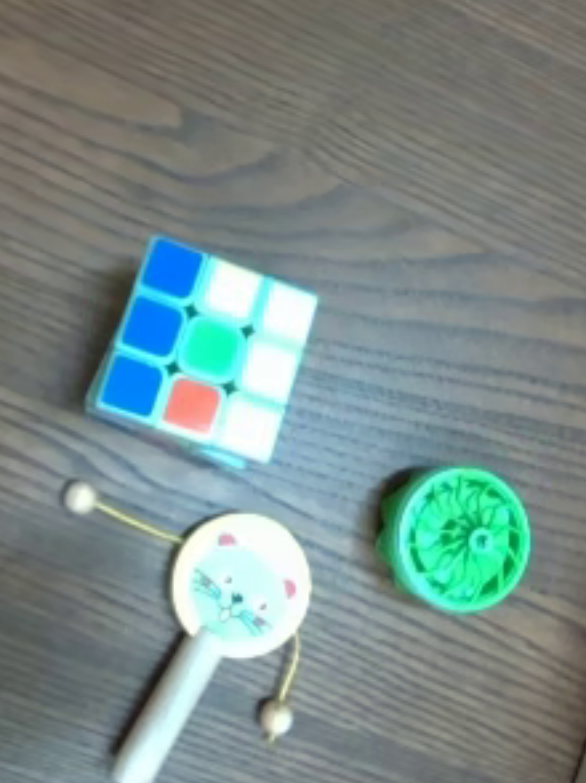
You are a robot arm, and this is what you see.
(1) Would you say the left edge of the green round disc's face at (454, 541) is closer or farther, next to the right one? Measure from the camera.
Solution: Closer.
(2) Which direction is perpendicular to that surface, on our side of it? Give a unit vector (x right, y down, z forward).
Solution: (0.24, -0.06, -0.97)
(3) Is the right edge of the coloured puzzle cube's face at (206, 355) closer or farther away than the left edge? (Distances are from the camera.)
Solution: Farther away.
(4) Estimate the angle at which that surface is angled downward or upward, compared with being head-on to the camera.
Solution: Up by 7°.
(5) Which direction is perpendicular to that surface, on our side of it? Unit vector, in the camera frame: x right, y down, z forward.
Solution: (0.27, -0.08, -0.96)
